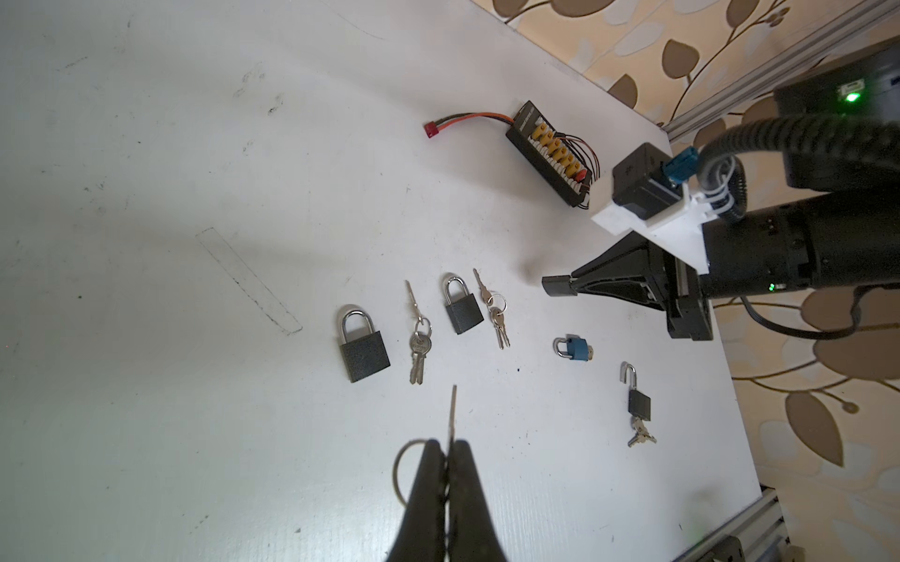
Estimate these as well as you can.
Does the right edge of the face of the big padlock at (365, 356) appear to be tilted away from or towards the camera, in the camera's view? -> Away from the camera.
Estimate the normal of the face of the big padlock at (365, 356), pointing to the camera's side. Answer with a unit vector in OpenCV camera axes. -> (0.55, -0.25, -0.80)
